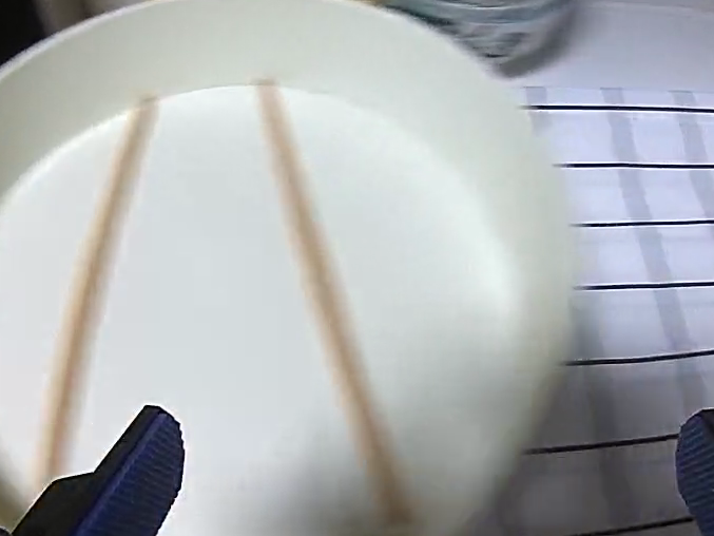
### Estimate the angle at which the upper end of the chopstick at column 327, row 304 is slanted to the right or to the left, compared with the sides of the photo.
Left by 17°

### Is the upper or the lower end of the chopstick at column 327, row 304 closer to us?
Lower

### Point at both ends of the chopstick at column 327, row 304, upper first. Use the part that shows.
column 264, row 79 and column 400, row 525

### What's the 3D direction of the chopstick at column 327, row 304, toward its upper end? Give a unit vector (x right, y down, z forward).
(-0.28, -0.81, 0.52)

